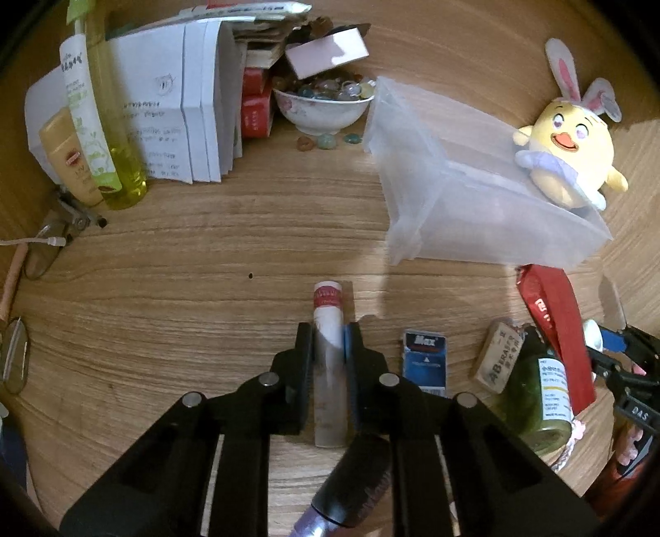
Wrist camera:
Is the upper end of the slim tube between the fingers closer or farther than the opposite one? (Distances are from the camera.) Farther
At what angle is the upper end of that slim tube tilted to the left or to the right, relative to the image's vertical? To the left by 1 degree
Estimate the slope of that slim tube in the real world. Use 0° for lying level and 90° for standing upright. 0 degrees
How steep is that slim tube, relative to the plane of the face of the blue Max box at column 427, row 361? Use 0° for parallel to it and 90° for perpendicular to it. 0 degrees
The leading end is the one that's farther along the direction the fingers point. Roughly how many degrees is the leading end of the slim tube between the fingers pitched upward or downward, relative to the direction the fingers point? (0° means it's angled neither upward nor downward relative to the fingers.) Upward by 42 degrees
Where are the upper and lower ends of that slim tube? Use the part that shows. column 329, row 281 and column 330, row 447
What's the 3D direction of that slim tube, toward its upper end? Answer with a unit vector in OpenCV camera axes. x=-0.01, y=-0.84, z=0.54
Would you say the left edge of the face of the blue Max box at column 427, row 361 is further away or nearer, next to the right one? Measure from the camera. Nearer
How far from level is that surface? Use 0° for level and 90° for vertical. 1 degree
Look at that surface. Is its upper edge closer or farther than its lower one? Farther
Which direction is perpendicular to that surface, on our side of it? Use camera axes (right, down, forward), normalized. x=0.14, y=-0.54, z=-0.83
